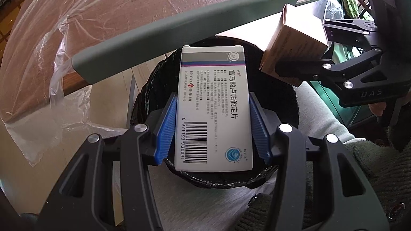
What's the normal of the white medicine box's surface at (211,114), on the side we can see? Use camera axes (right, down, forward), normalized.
x=-0.06, y=-0.19, z=-0.98
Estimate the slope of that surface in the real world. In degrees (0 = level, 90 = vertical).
9 degrees
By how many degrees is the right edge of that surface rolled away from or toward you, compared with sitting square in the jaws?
toward by 2 degrees
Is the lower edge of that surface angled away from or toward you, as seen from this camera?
toward
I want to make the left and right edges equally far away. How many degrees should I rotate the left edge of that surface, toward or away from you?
turn it toward me by 1 degree
